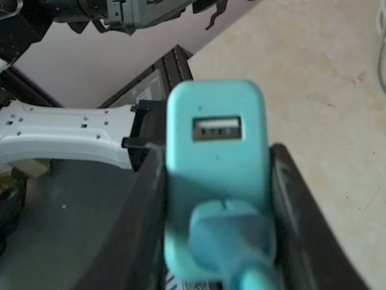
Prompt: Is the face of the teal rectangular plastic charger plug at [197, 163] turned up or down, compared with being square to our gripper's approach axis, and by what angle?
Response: 45 degrees up.

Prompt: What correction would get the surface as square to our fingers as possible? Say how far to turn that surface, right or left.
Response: Turn it 2 degrees right.

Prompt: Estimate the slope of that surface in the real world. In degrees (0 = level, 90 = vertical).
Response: 47 degrees.

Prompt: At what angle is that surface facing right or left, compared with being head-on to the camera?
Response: 4 degrees left.

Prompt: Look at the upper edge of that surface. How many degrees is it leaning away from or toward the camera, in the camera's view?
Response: 9 degrees toward.

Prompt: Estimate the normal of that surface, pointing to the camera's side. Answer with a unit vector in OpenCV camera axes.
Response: (-0.08, 0.12, -0.99)

